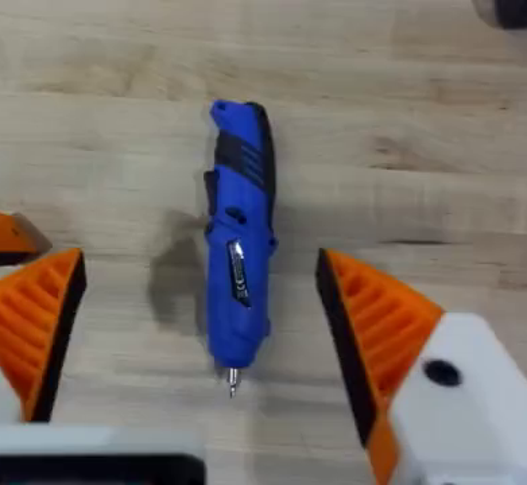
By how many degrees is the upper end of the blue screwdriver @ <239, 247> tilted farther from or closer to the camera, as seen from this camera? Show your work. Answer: Ends: upper <248, 100>; lower <231, 396>
Axis, lower to upper (right, down, forward): [0.05, -1.00, 0.06]
Result: Farther by 3 degrees.
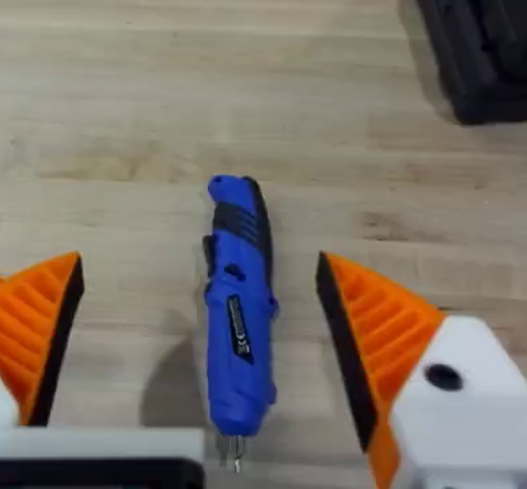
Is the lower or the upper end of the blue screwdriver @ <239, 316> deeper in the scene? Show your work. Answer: Ends: upper <238, 175>; lower <240, 472>
Axis, lower to upper (right, down, forward): [-0.03, -0.92, 0.39]
Result: Upper.
